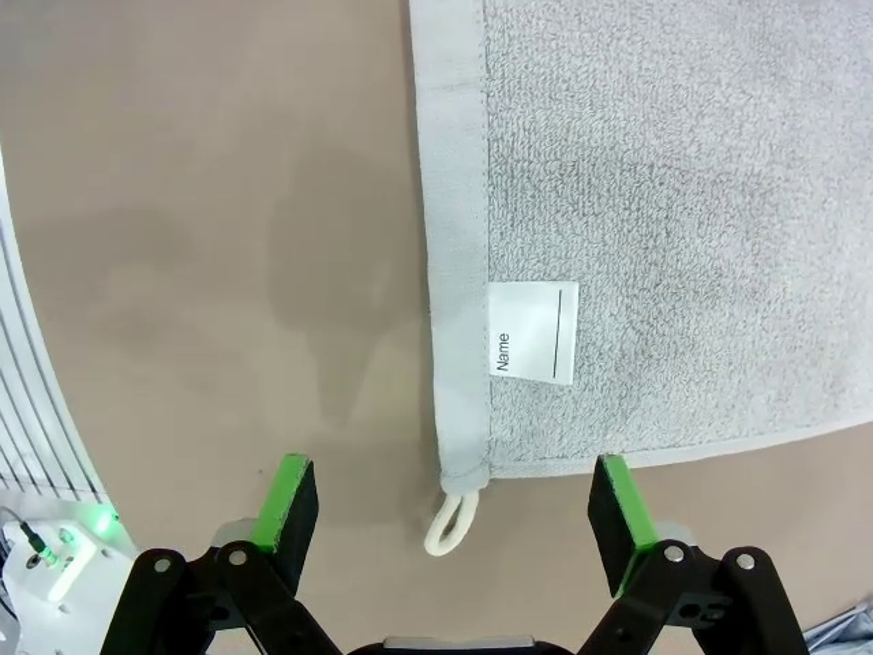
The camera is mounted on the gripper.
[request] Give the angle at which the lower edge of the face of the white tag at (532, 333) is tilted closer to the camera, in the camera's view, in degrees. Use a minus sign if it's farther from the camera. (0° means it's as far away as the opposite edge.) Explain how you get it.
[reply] Normal (right, down, forward): (0.02, 0.39, -0.92)
Result: -24
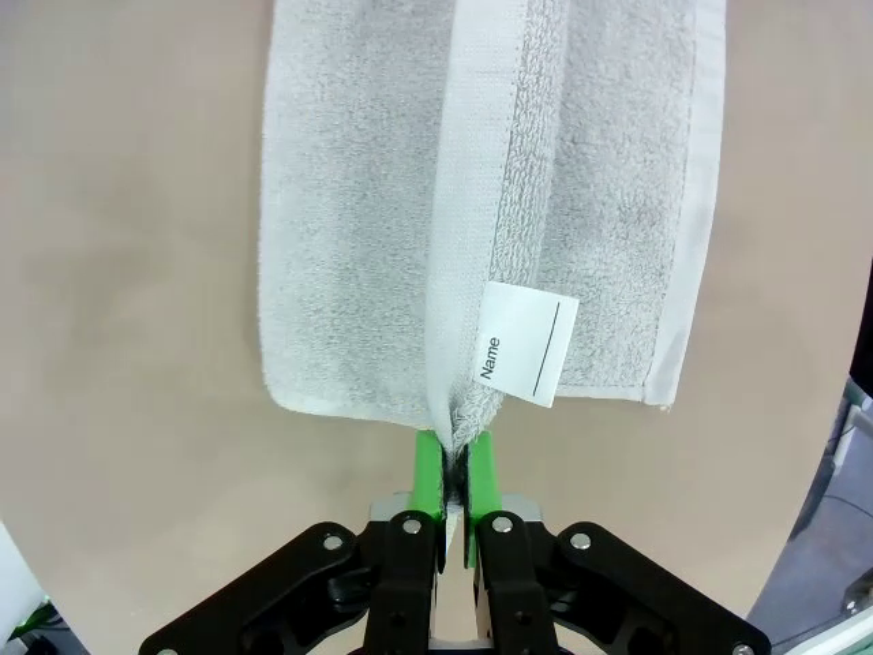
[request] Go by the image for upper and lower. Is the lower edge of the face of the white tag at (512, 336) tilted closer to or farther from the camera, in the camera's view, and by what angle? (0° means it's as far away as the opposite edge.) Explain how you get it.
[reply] Normal (right, down, forward): (-0.21, -0.14, -0.97)
Result: Closer to the camera by 7°
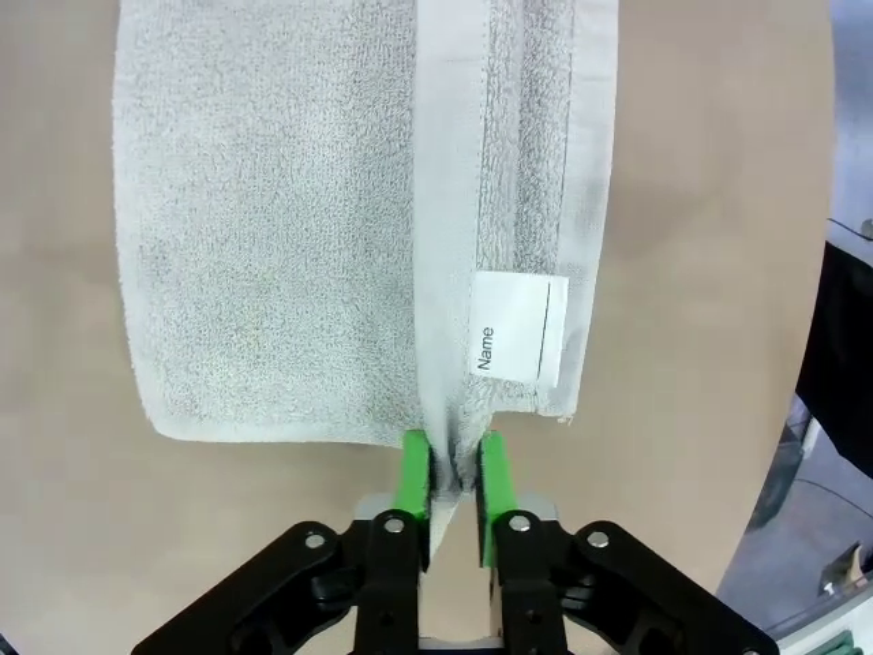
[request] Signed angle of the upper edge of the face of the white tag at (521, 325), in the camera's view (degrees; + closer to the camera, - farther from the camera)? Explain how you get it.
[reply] Normal (right, down, forward): (0.20, 0.27, -0.94)
Result: 16
